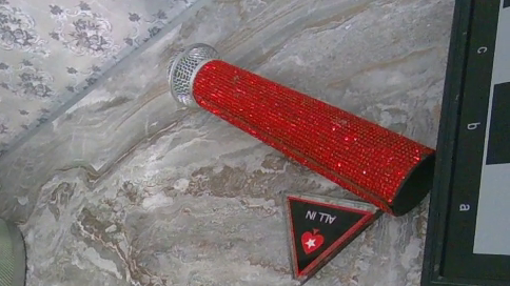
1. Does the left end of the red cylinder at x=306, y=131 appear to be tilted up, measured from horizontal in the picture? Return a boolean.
true
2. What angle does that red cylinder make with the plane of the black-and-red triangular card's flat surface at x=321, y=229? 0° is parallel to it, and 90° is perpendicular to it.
1°
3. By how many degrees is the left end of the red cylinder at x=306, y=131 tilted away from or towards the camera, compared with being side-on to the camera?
away by 39°
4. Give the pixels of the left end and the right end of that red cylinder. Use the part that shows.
x=195, y=74 and x=426, y=193
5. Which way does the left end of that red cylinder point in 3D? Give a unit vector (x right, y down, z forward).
x=-0.65, y=-0.40, z=0.65
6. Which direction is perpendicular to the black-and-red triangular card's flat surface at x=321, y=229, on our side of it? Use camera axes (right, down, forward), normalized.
x=-0.52, y=-0.42, z=-0.74
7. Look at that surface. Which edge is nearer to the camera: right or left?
right
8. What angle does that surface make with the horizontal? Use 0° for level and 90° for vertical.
1°
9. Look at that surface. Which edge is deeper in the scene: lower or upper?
upper
